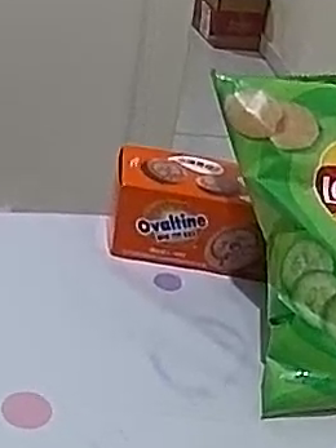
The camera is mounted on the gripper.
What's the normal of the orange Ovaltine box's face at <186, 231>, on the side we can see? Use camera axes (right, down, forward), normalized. x=-0.01, y=0.58, z=-0.81
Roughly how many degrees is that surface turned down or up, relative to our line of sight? Down by 36°
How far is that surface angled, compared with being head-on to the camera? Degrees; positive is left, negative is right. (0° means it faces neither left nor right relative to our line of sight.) 0
